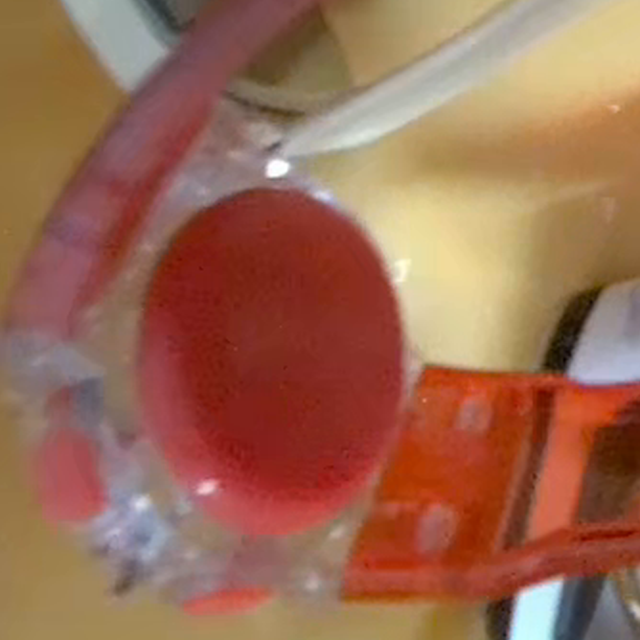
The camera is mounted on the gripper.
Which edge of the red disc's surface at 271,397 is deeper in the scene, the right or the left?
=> the right edge
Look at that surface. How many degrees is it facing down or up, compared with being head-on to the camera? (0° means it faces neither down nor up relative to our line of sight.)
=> 2 degrees up
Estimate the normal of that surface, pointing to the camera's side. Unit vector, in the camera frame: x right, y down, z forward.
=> (0.50, -0.07, -0.87)
